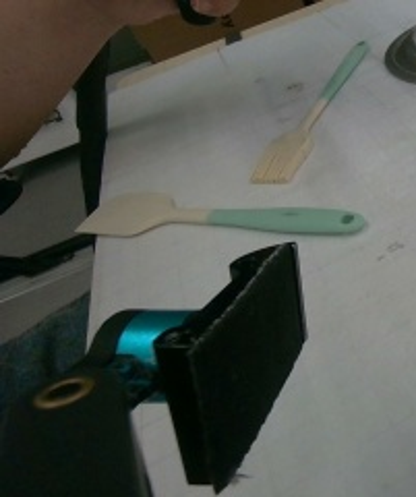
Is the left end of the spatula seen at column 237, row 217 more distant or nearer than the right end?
More distant.
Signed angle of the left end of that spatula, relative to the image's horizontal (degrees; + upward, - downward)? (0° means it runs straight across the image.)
3
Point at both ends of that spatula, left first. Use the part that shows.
column 77, row 208 and column 365, row 224
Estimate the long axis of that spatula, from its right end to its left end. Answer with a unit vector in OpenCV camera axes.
x=-0.67, y=-0.07, z=0.74
